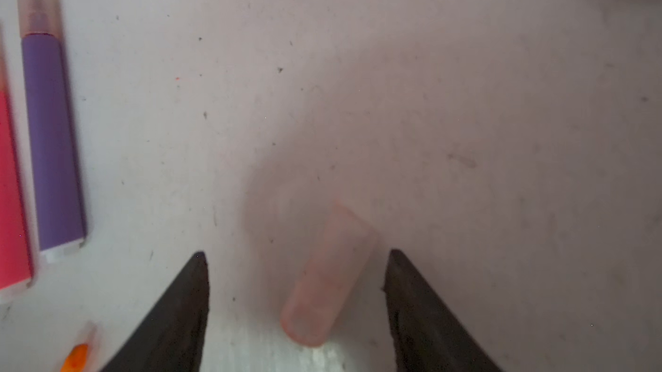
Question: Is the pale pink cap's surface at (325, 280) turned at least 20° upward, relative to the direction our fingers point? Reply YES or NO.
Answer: YES

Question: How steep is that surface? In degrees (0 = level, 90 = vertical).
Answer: 0°

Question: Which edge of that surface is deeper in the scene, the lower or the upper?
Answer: the lower edge

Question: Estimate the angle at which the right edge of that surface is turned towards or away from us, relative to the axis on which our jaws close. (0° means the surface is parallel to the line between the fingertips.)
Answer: towards us by 21°

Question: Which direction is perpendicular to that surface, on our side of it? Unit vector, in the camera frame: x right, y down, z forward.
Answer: [-0.24, 0.16, -0.96]

